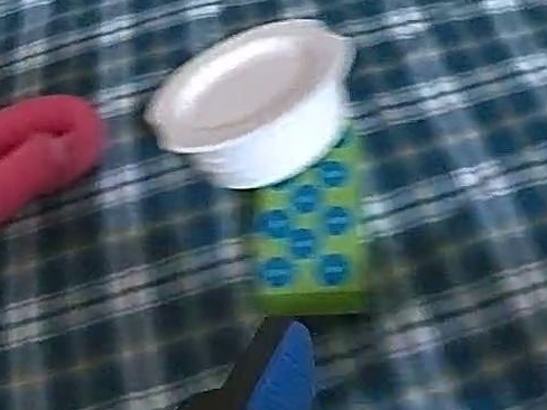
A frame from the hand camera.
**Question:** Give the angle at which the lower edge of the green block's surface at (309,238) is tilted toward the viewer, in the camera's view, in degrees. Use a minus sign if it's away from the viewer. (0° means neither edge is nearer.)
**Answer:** 30

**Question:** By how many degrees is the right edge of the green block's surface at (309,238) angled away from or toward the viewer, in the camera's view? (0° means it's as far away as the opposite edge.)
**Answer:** toward by 8°

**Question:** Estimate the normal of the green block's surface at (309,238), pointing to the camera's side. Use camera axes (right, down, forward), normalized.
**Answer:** x=-0.15, y=-0.53, z=-0.83

